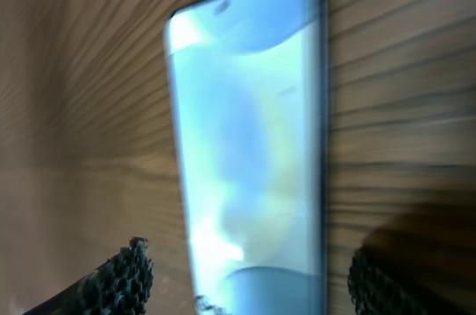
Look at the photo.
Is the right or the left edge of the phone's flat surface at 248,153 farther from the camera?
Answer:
left
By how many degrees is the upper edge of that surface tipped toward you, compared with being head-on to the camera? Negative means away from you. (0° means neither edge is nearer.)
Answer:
14
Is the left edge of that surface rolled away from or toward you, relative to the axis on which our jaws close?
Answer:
away
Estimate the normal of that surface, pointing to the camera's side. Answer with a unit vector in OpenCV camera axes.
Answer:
x=-0.66, y=0.20, z=-0.73
